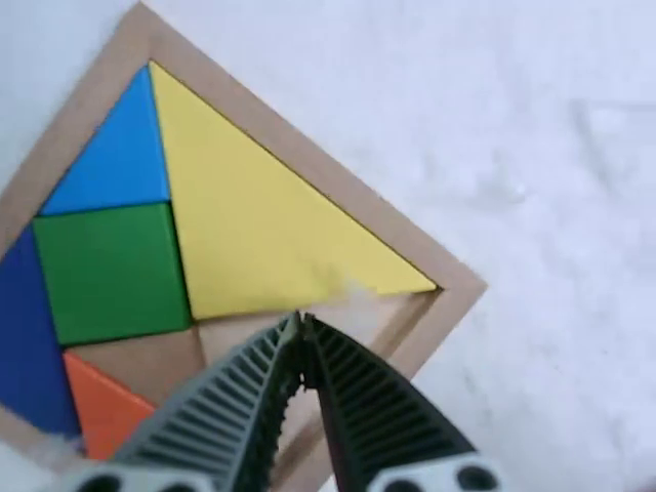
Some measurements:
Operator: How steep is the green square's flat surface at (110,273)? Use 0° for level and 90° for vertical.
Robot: 1 degree
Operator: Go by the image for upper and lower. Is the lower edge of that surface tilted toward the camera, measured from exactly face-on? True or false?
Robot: false
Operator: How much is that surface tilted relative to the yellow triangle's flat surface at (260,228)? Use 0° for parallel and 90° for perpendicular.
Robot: 0 degrees
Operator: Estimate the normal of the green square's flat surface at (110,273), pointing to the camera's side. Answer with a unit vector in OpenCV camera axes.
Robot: [0.04, 0.14, -0.99]
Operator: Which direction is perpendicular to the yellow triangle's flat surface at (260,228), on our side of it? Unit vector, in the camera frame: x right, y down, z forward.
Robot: [0.04, 0.14, -0.99]
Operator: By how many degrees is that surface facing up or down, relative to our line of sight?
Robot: 6 degrees down
